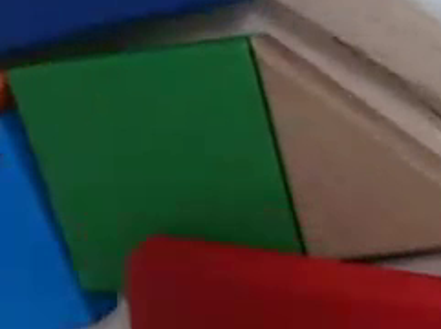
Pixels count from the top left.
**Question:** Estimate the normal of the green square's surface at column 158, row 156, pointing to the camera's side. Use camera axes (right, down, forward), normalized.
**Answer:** (-0.34, 0.32, -0.88)

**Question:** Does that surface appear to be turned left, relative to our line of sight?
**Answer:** Yep

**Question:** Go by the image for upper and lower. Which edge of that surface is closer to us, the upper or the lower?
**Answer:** Upper

